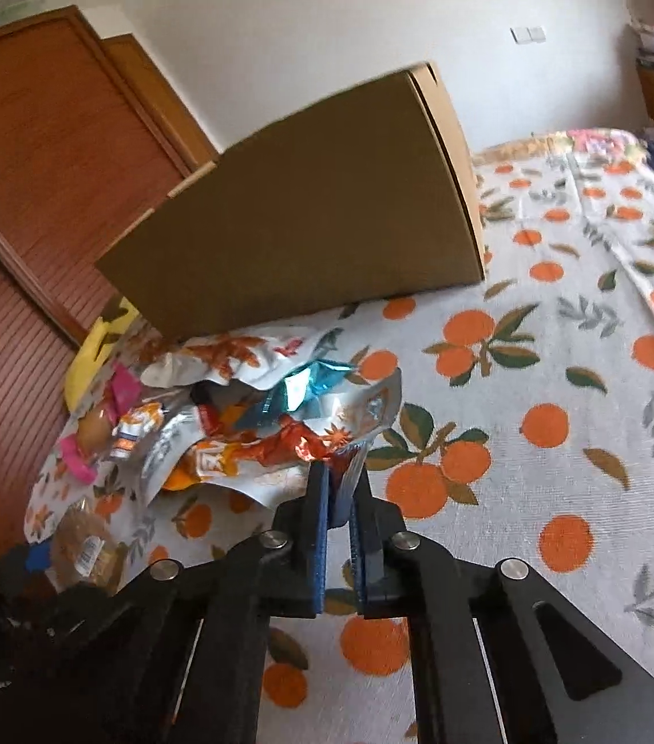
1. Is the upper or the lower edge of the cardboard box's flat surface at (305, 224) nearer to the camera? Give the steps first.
Normal (right, down, forward): [-0.26, 0.81, -0.53]
Result: upper
